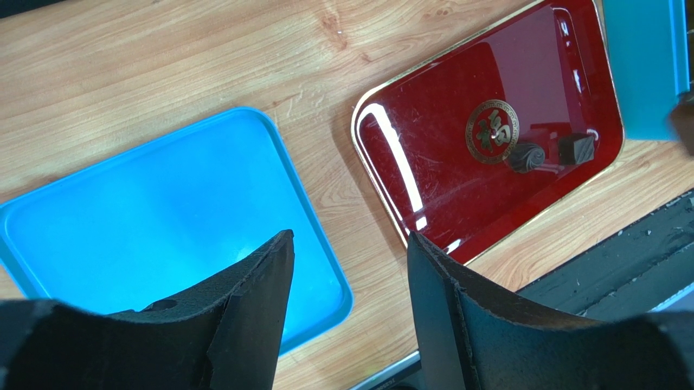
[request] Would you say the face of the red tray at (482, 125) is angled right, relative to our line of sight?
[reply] Yes.
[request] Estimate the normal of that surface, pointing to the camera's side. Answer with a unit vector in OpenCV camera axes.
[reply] (0.26, 0.18, -0.95)
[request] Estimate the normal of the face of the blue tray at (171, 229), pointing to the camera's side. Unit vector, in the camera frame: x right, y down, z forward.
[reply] (0.27, 0.18, -0.95)
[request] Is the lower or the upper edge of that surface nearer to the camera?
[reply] Upper.
